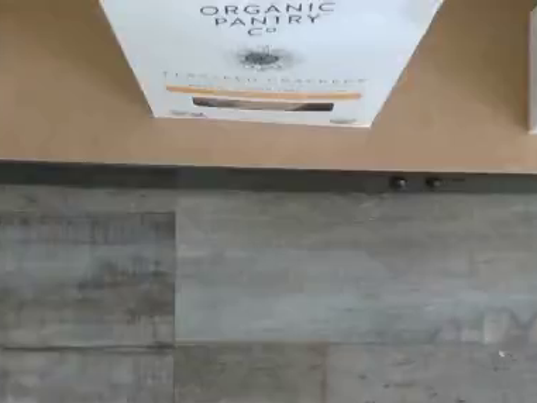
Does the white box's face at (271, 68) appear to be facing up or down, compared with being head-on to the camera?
down
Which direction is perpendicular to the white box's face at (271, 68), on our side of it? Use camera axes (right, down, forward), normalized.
(-0.03, 0.99, -0.15)
